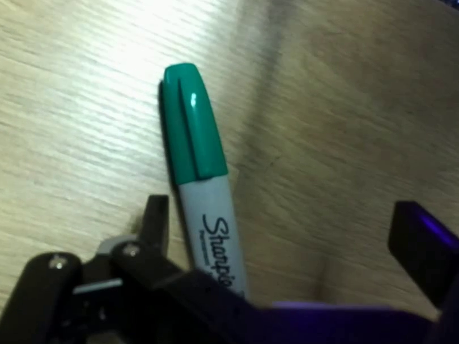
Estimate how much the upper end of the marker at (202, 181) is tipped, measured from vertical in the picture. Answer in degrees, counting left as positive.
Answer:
14
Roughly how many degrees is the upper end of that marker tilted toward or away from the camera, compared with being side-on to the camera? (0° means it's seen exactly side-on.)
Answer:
2 deg away
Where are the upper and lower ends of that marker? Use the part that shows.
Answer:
(173, 65) and (232, 299)
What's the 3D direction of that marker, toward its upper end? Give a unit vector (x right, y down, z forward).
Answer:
[-0.24, -0.97, 0.03]
